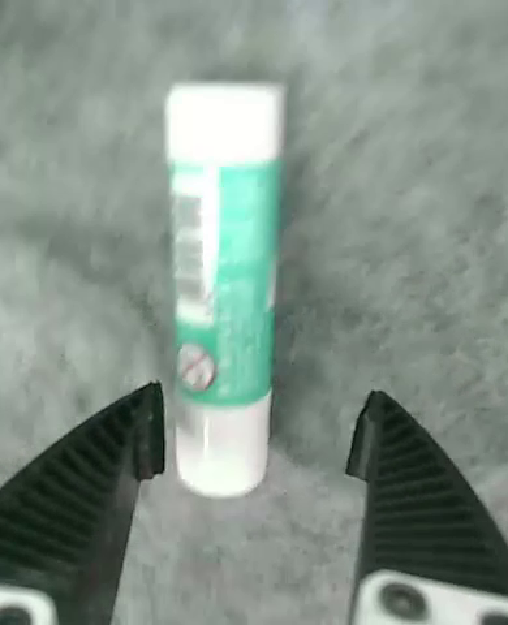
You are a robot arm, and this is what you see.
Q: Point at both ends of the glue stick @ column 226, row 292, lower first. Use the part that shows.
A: column 226, row 496 and column 226, row 82
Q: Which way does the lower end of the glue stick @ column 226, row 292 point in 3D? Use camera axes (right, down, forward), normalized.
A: x=-0.02, y=0.91, z=0.42
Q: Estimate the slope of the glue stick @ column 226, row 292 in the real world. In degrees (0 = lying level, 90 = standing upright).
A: 4 degrees
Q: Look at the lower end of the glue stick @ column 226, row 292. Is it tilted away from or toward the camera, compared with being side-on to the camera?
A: away
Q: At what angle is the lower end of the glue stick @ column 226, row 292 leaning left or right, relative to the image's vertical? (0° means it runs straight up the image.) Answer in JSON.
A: {"direction": "none", "degrees": 0}
